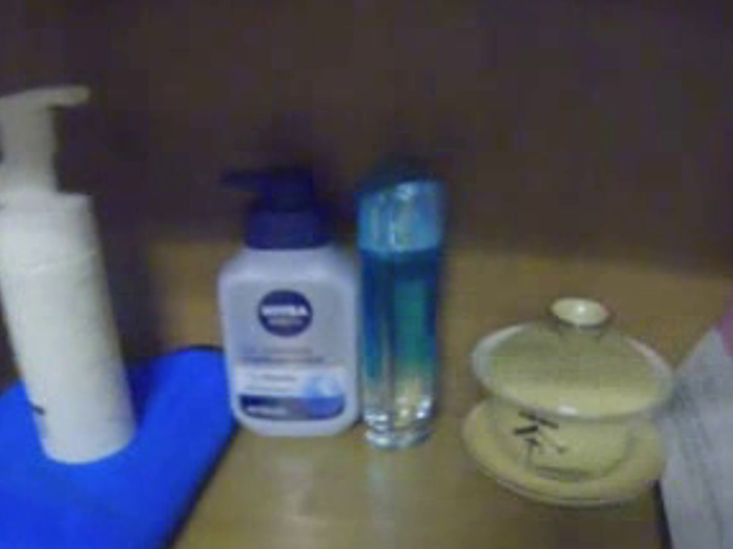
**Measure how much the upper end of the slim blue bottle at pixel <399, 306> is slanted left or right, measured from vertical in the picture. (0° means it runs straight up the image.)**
right by 1°

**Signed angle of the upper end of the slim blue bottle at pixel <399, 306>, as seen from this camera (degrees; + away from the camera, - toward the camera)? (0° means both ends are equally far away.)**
-24

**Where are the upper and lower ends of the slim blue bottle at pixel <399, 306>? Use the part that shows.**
<400, 165> and <398, 447>

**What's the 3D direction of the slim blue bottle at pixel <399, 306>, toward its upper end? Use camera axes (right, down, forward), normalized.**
x=-0.01, y=-0.94, z=-0.35

